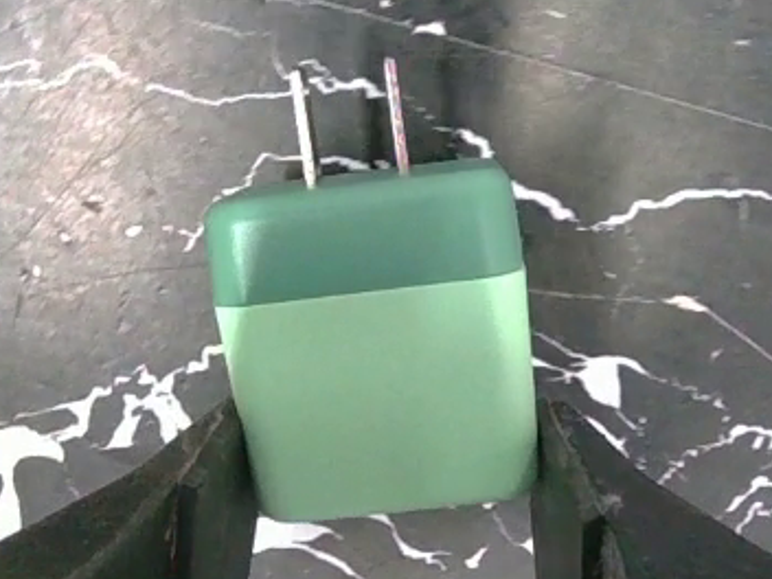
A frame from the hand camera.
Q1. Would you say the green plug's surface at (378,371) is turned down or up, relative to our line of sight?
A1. Down.

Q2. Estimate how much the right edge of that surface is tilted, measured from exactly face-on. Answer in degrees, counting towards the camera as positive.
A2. 4

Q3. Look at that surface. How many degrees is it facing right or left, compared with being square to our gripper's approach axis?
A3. 1° left.

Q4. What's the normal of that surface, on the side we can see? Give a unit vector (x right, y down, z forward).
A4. [-0.05, 0.29, -0.96]

